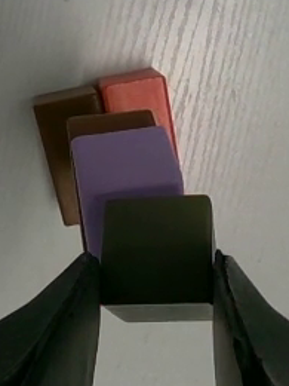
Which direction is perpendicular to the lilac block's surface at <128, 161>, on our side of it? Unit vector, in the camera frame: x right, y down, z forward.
[-0.10, -0.57, -0.81]
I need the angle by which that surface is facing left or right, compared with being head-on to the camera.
left by 9 degrees
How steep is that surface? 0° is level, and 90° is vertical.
55 degrees
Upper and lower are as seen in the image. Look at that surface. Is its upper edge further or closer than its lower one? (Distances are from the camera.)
further
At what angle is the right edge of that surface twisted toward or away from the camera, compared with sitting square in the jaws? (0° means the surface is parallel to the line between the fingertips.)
toward the camera by 3 degrees
